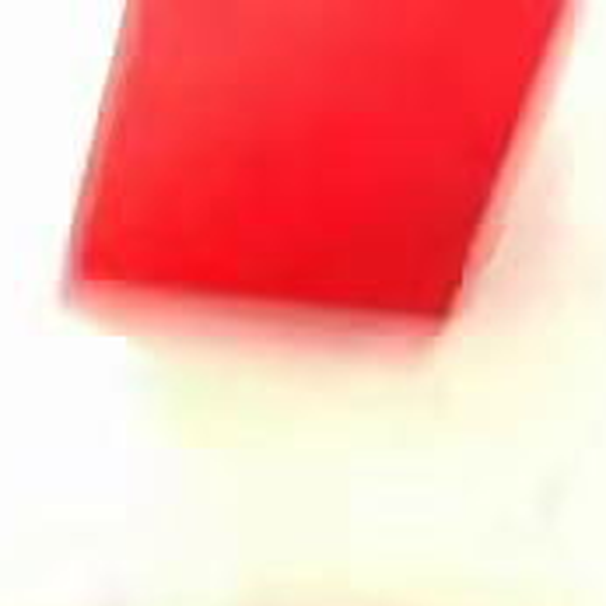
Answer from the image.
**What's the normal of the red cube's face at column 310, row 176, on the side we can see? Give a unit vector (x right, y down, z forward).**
x=0.17, y=0.17, z=-0.97

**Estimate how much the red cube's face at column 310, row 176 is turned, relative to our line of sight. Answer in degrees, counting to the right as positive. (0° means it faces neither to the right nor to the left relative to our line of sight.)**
10

